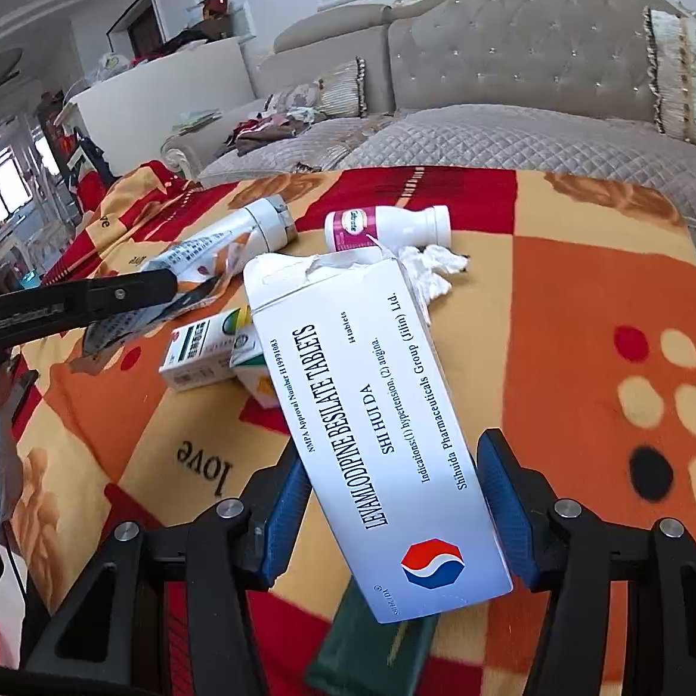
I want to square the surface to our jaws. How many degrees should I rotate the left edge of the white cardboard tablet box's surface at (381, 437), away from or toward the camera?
Turn it toward the camera by 4°
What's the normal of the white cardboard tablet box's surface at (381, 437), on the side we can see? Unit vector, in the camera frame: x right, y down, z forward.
x=-0.19, y=-0.07, z=-0.98
